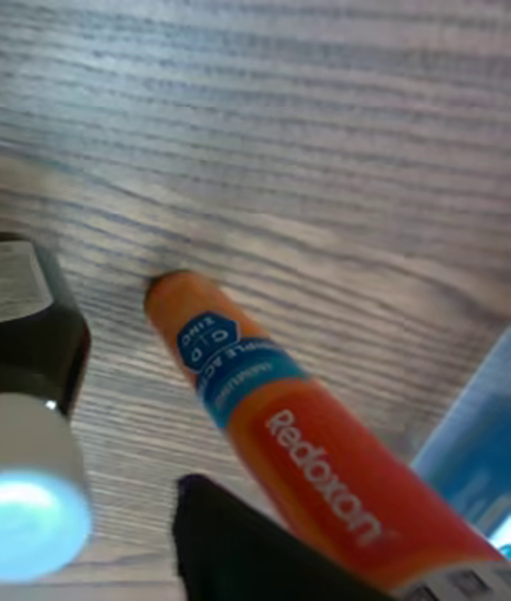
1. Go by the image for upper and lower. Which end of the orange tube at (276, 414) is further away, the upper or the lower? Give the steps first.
Ends: lower (435, 597); upper (159, 279)
Axis, upper to lower (right, down, forward): x=0.48, y=0.47, z=-0.74
Result: Upper.
